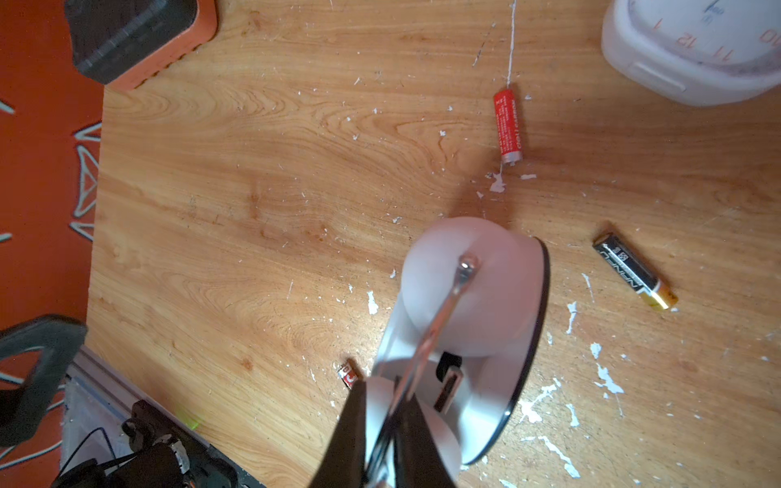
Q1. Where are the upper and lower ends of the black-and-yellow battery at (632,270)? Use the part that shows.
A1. (600,236) and (669,308)

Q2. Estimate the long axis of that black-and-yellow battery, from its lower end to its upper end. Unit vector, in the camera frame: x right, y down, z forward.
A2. x=-0.61, y=-0.76, z=0.20

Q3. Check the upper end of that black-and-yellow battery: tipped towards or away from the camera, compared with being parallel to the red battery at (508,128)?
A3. Towards.

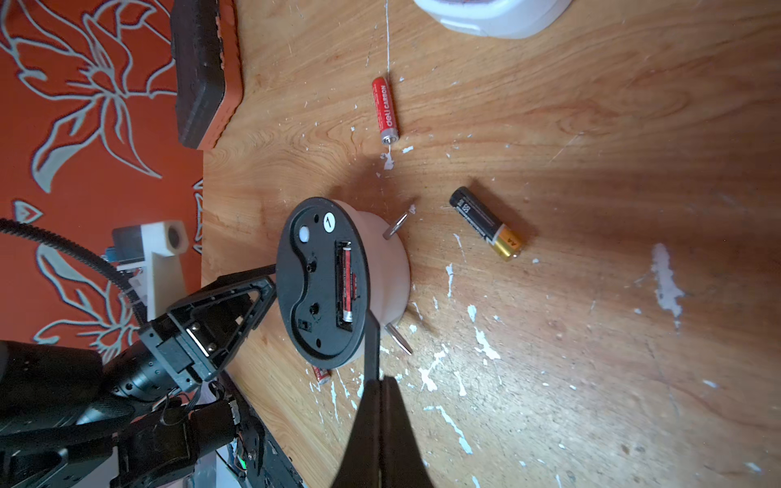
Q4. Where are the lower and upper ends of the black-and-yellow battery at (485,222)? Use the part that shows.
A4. (517,256) and (455,190)

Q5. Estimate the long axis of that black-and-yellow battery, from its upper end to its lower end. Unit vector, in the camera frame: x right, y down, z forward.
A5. x=0.53, y=0.72, z=-0.45

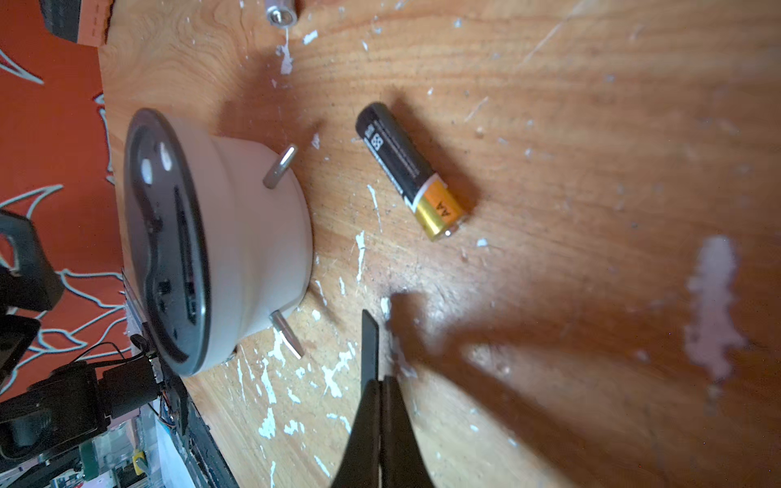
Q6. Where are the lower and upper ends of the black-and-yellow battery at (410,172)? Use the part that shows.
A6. (452,232) and (365,107)

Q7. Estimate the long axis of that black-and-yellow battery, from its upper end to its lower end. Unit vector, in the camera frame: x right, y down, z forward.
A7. x=0.53, y=0.81, z=-0.25

